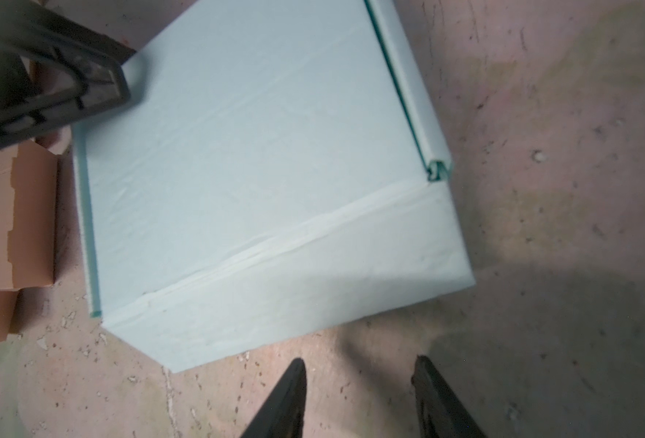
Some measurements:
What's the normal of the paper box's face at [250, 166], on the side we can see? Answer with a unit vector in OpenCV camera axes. [-0.43, -0.11, -0.90]
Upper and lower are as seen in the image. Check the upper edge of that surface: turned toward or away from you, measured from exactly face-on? Away from me
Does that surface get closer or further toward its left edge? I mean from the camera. Further
